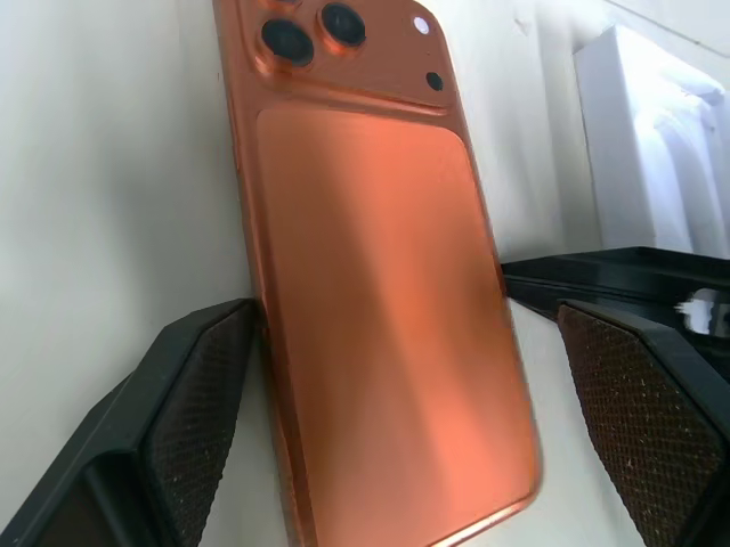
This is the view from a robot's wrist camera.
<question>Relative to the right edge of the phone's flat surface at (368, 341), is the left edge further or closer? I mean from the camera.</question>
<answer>Closer.</answer>
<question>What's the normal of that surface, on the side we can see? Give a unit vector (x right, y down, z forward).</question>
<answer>[0.60, -0.23, -0.77]</answer>
